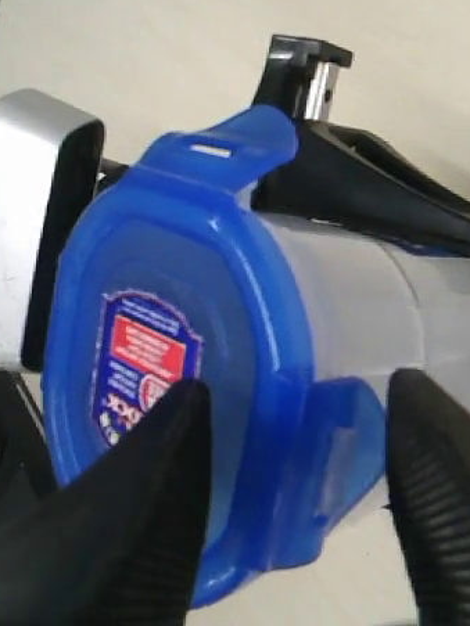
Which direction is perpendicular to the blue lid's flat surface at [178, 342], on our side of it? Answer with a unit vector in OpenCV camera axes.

x=-0.77, y=0.06, z=-0.64

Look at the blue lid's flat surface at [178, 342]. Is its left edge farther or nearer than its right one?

Farther

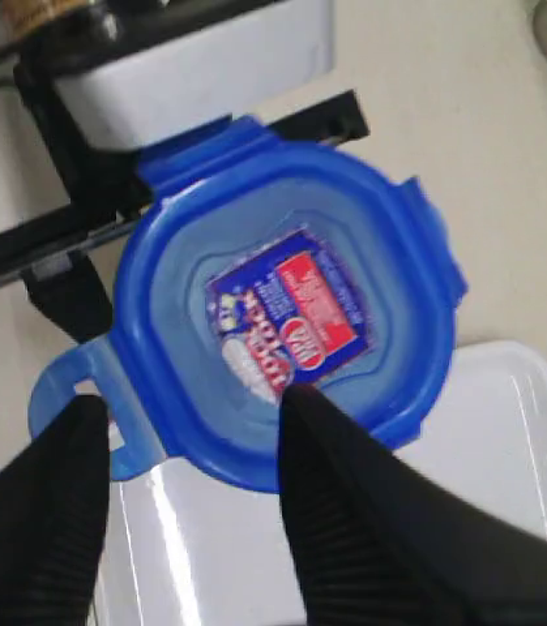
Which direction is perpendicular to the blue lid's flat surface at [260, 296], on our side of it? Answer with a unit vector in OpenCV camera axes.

x=0.27, y=-0.04, z=-0.96

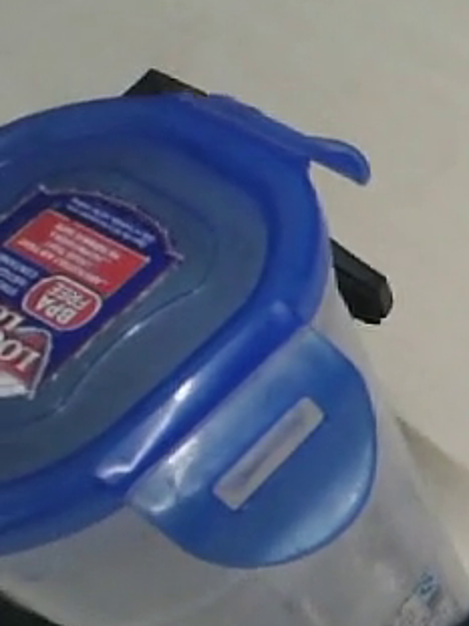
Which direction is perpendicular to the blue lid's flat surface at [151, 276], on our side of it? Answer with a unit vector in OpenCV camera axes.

x=-0.35, y=-0.60, z=-0.72

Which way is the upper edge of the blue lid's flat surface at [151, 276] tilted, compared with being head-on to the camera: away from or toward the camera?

Away

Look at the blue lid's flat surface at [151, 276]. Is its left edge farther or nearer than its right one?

Farther

